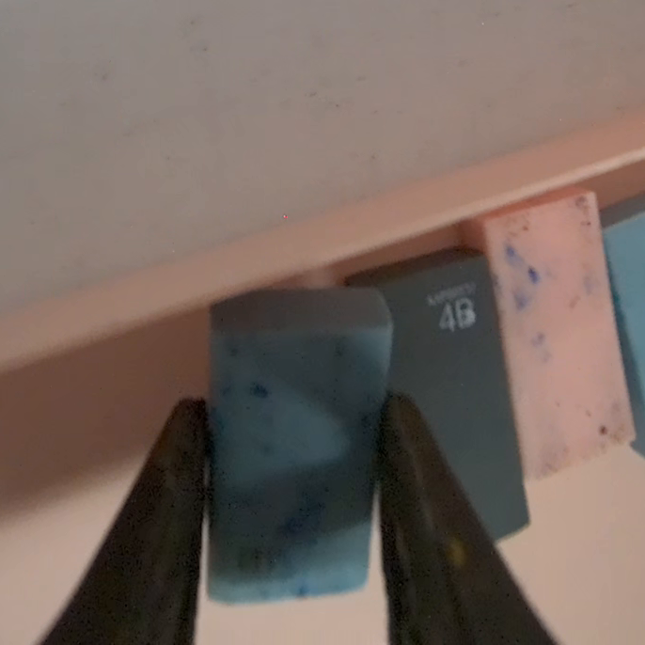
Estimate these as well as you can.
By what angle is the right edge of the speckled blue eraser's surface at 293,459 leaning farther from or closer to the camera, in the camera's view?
6° farther
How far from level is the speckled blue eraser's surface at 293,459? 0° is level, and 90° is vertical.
16°
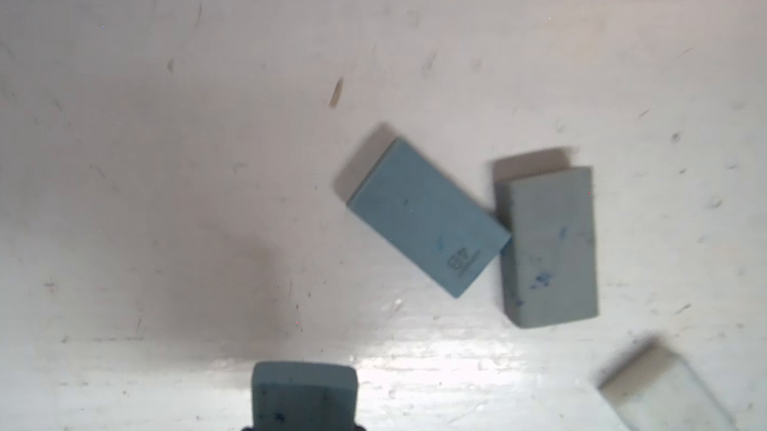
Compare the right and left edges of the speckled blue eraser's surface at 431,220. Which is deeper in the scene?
right
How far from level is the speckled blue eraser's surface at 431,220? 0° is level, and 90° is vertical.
1°
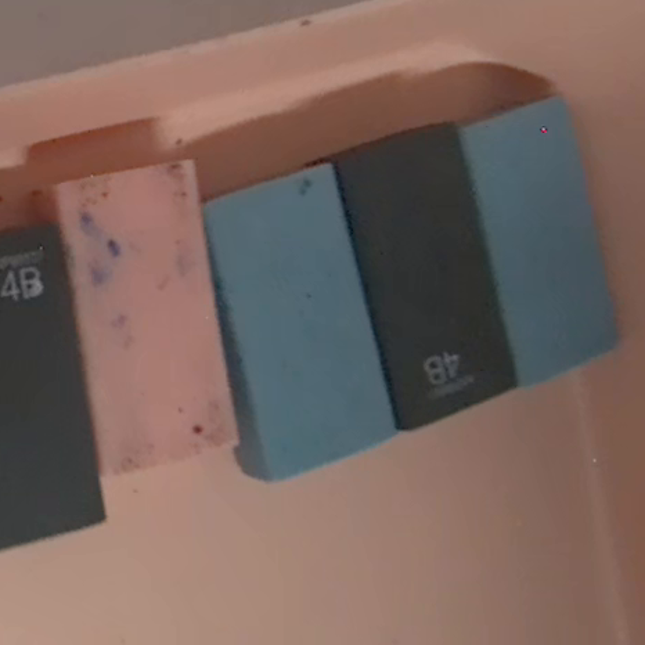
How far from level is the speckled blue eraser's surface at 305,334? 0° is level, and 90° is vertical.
1°
